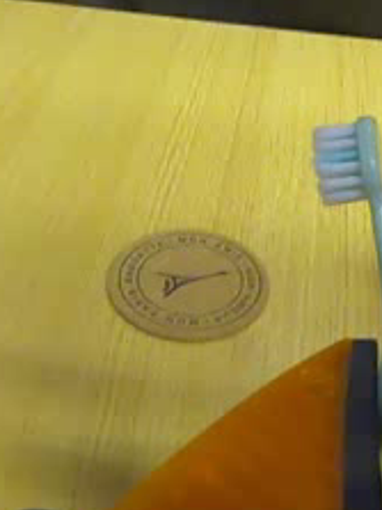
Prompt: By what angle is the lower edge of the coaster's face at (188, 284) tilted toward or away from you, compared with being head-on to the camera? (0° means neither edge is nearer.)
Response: 38 degrees toward

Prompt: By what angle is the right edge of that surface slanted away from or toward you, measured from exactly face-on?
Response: 1 degree toward

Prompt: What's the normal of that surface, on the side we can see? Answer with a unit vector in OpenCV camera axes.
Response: x=-0.01, y=-0.65, z=-0.76

